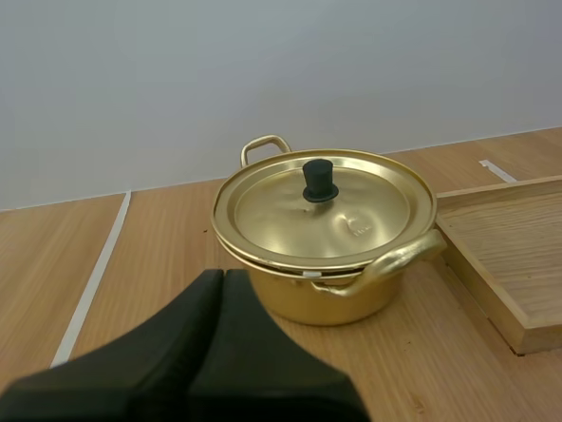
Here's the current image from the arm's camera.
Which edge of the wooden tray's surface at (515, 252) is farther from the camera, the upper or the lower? Upper.
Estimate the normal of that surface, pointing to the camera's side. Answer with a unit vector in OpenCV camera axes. x=-0.11, y=-0.83, z=-0.55
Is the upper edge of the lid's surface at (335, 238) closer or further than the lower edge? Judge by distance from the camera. Further.
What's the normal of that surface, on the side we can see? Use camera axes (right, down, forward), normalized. x=-0.10, y=-0.83, z=-0.56
